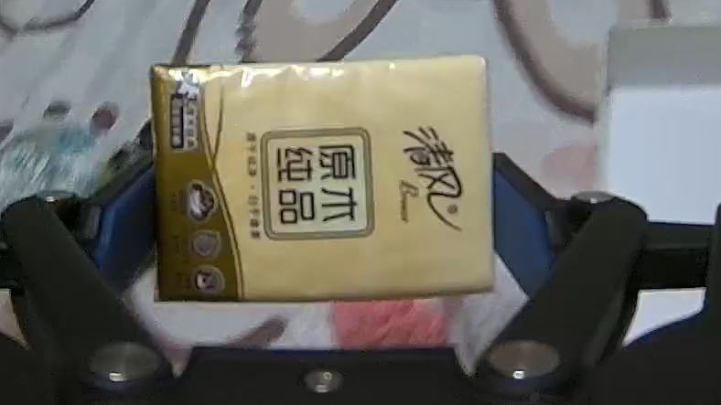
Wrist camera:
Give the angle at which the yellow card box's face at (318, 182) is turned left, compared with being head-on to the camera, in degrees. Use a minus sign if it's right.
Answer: 5
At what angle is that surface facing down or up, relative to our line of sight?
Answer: down by 1°
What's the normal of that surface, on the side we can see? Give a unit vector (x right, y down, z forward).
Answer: [-0.02, 0.05, -1.00]
